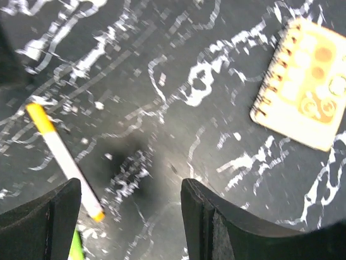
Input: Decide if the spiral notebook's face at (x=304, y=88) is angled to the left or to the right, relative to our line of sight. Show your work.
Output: Normal (right, down, forward): (0.17, -0.05, -0.98)
Result: right
